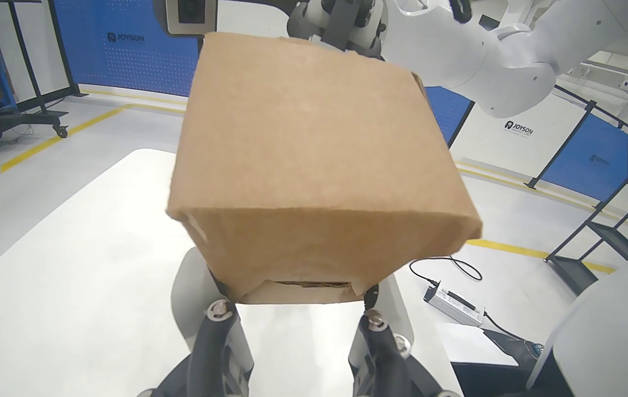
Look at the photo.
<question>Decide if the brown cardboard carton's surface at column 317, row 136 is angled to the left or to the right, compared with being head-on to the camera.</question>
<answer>Right</answer>
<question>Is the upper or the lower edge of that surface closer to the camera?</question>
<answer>Lower</answer>
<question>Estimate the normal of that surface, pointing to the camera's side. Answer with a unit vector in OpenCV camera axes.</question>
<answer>(0.15, -0.57, -0.80)</answer>
